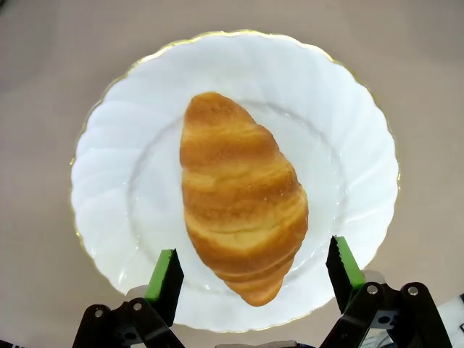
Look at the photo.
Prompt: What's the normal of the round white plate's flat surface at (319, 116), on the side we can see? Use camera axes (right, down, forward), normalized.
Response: x=0.06, y=0.38, z=-0.92

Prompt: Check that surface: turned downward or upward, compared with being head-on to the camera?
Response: down

